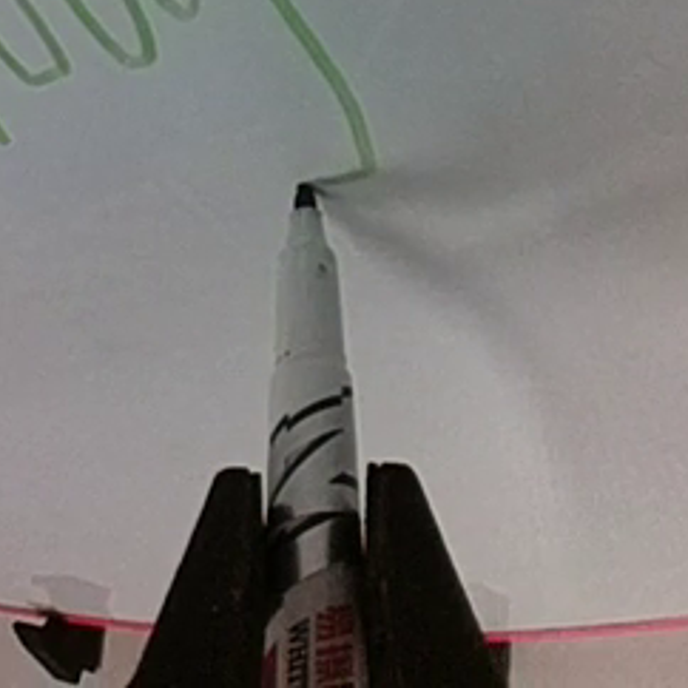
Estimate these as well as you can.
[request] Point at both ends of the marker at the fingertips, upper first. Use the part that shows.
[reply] (305, 186) and (314, 687)
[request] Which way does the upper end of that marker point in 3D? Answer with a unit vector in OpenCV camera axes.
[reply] [-0.04, -0.54, 0.84]
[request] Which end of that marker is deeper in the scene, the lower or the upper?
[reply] upper
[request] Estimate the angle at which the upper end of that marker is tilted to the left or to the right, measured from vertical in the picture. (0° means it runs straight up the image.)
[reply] 1 deg left
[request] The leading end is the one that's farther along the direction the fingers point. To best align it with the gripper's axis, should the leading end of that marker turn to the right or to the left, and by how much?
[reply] turn it 1 deg right
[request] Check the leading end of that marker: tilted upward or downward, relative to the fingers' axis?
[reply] down
